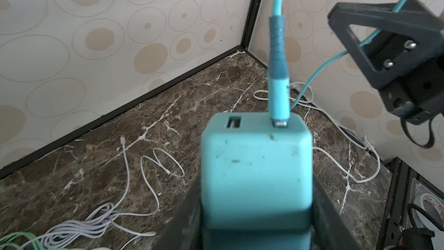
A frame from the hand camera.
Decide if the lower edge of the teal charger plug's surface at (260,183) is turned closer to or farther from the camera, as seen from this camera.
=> Farther
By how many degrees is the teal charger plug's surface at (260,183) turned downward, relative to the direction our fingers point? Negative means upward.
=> -23
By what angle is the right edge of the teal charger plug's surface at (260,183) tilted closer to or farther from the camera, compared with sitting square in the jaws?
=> 0 deg
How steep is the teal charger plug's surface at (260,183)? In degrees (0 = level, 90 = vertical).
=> 52 deg
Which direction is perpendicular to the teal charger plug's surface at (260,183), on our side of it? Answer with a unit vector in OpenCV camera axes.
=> (-0.15, 0.31, -0.94)
